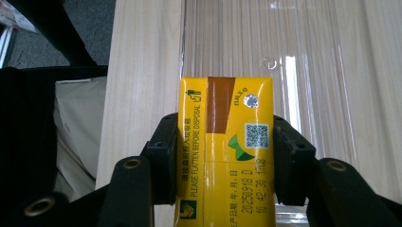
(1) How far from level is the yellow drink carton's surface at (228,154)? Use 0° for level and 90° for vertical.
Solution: 1°
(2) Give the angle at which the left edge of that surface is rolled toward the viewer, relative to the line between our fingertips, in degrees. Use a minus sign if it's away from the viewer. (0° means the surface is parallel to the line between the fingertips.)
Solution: -3
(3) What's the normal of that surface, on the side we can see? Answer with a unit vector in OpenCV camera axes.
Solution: (-0.04, -0.22, -0.98)
